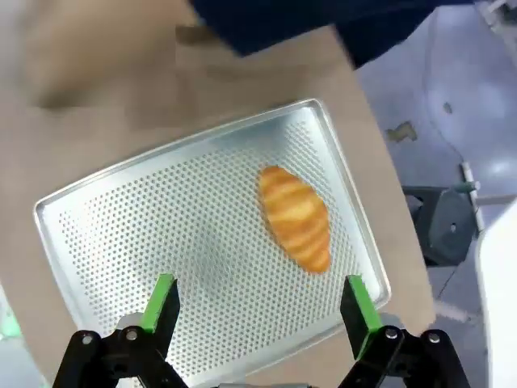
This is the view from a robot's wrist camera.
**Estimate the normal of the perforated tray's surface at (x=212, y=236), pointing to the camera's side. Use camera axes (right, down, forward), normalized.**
x=0.18, y=-0.10, z=-0.98

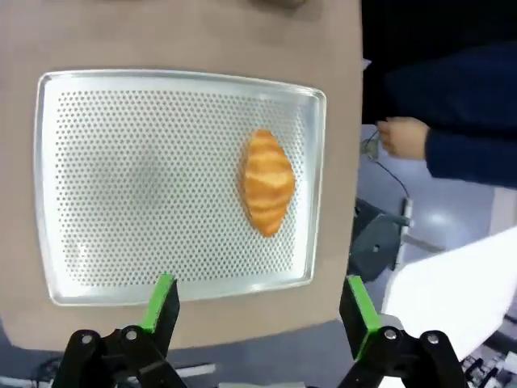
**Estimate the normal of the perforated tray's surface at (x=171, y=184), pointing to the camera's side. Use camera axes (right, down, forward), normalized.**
x=0.37, y=0.15, z=-0.92

